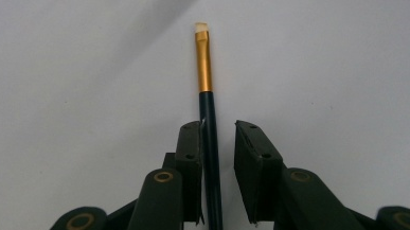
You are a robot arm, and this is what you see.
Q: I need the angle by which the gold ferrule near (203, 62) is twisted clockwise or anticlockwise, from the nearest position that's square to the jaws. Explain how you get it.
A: Ends: upper (201, 31); lower (206, 91)
Axis, lower to upper (right, down, forward): [-0.07, -0.96, 0.26]
Fingers: [-0.05, -0.25, 0.97]
Result: 4° anticlockwise
